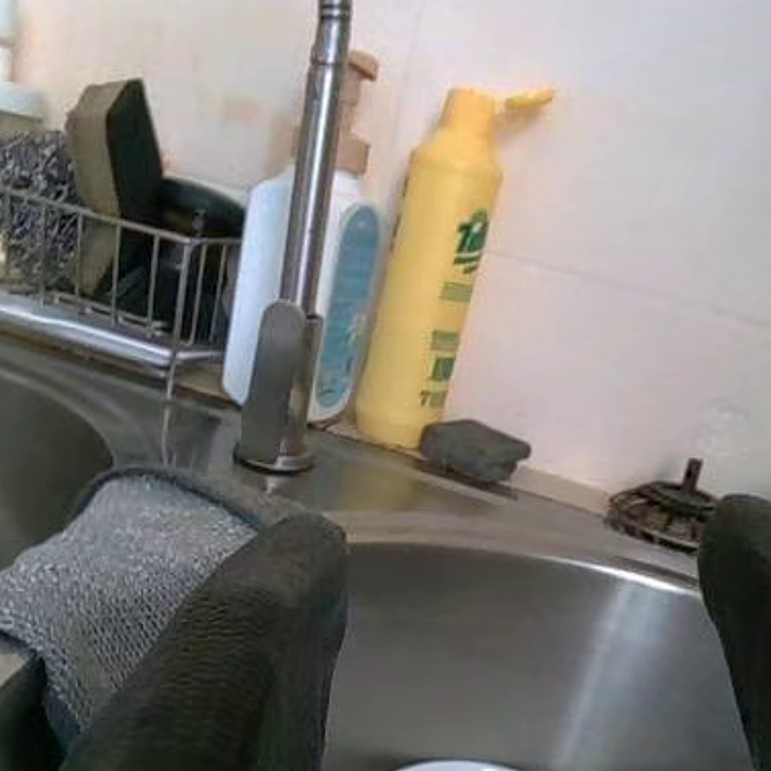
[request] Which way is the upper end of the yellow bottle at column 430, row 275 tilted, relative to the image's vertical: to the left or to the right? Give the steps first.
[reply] Ends: upper column 475, row 90; lower column 389, row 444
Result: to the right
